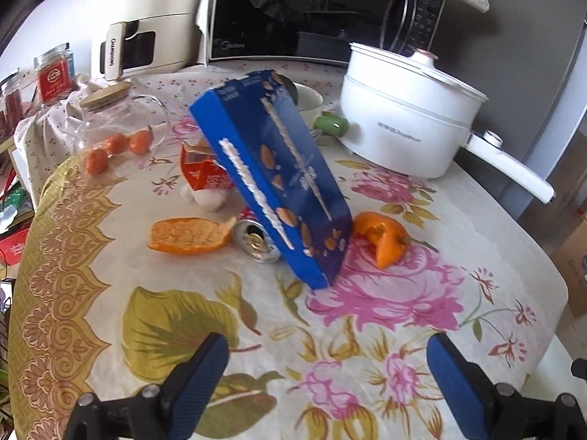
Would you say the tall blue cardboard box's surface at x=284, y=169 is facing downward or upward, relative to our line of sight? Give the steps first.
Normal (right, down, forward): x=0.81, y=-0.17, z=-0.57
Result: Upward.
